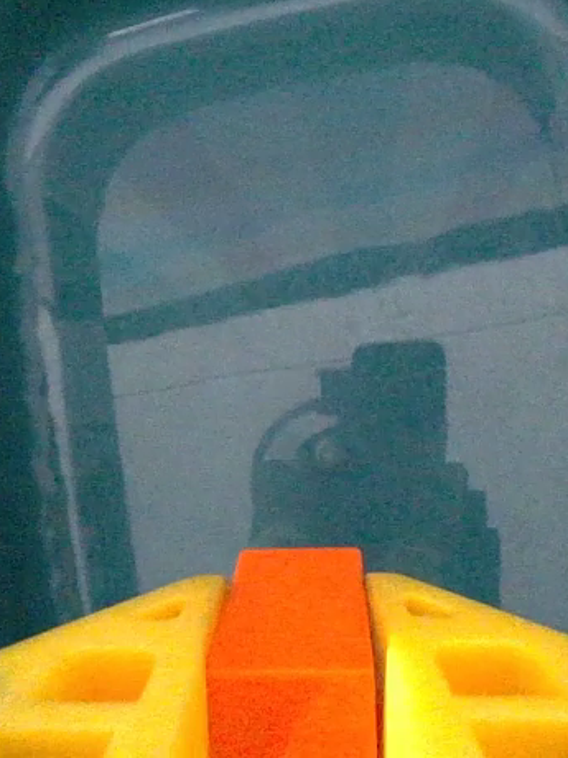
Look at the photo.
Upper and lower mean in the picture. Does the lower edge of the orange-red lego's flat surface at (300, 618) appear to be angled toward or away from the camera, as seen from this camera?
Toward

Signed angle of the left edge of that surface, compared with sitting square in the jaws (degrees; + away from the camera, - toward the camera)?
2

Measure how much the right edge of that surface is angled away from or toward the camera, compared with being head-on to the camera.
Toward by 3 degrees

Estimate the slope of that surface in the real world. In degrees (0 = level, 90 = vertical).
77 degrees

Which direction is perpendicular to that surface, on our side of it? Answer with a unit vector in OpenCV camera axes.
x=-0.04, y=-0.97, z=-0.22

